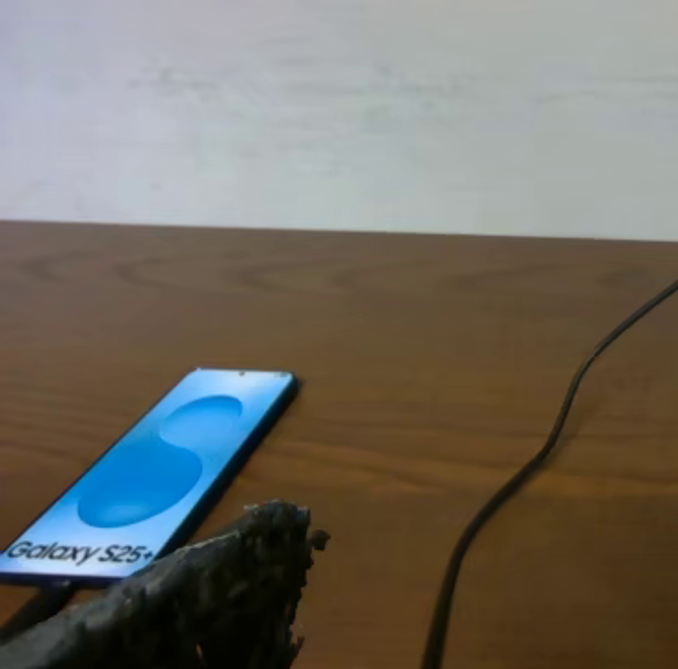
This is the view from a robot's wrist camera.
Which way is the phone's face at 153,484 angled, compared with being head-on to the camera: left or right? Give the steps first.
Normal (right, down, forward): [-0.20, -0.84, -0.50]
Result: left

